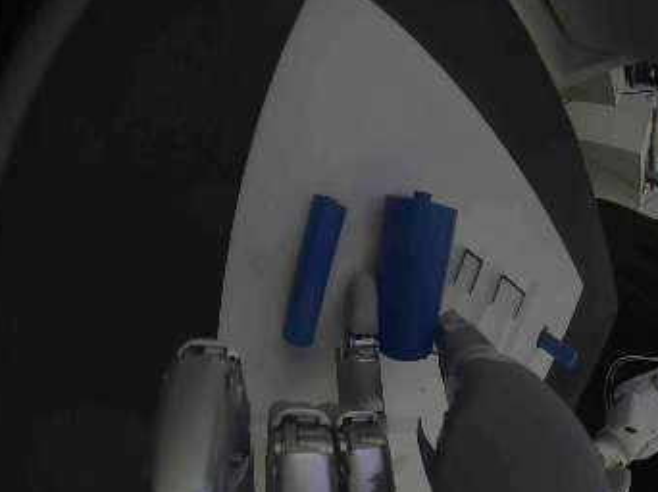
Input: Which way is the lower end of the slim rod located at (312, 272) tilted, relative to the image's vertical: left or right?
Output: Left
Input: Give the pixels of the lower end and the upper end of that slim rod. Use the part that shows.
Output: (296, 347) and (332, 198)
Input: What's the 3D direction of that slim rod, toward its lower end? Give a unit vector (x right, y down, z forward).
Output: x=-0.31, y=0.95, z=0.06
